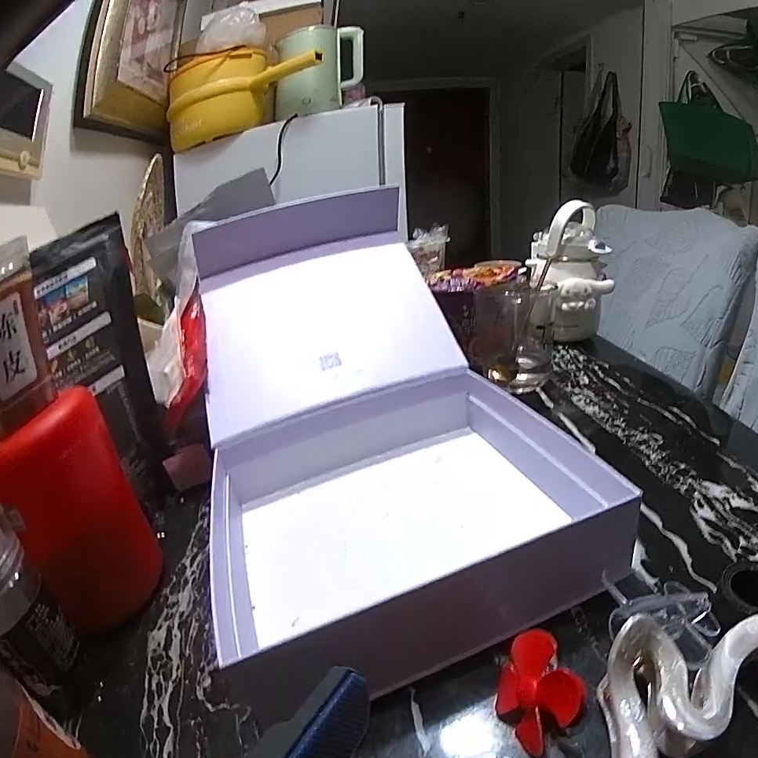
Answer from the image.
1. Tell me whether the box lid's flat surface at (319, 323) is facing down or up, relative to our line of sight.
up
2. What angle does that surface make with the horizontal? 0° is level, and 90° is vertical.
32°
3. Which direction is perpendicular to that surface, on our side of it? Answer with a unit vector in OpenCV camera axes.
[0.00, -0.63, -0.78]
